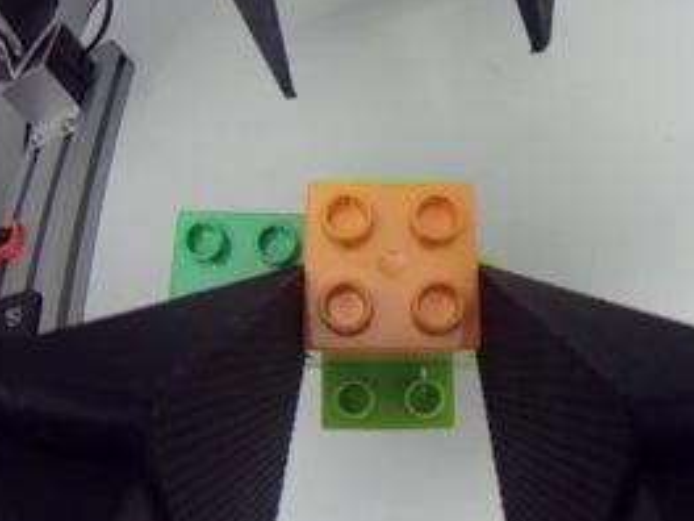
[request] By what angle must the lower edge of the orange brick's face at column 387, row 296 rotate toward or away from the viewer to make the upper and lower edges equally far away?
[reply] turn it 4 degrees away from the viewer
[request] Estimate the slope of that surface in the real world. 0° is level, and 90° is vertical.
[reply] 28 degrees
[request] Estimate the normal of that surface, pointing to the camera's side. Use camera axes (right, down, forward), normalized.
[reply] x=-0.09, y=-0.14, z=-0.99
